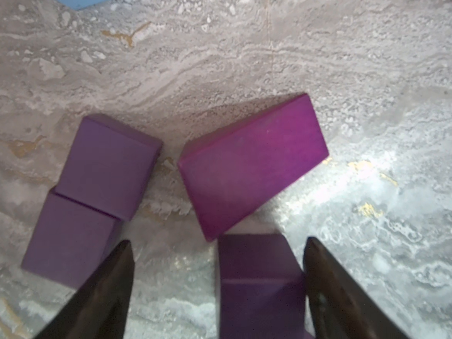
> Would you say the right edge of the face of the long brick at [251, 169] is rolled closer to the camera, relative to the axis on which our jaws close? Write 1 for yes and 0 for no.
0
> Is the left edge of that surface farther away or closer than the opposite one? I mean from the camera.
Closer.
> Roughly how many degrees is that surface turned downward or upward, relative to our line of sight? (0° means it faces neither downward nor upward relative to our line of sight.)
10 deg downward.
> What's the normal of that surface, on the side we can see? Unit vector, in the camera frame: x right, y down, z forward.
(0.43, 0.15, -0.89)
